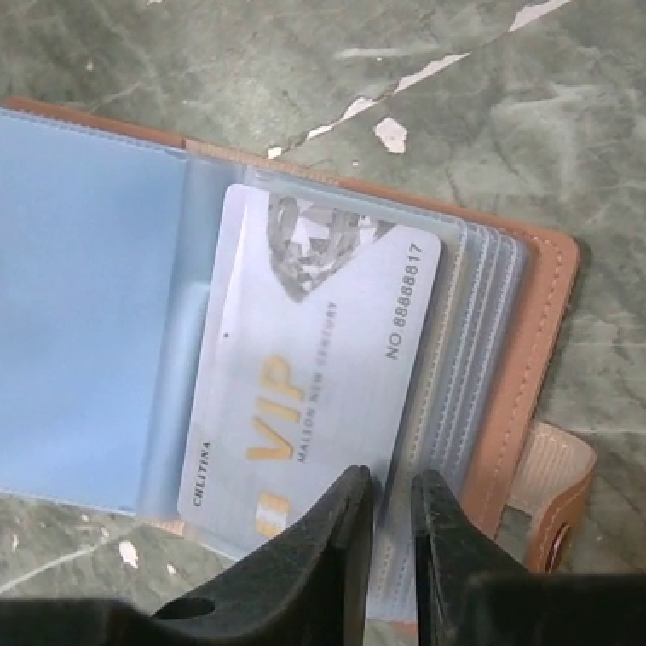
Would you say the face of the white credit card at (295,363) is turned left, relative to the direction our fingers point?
Yep

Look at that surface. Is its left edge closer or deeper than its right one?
Deeper

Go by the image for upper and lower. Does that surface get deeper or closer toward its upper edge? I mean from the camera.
Closer

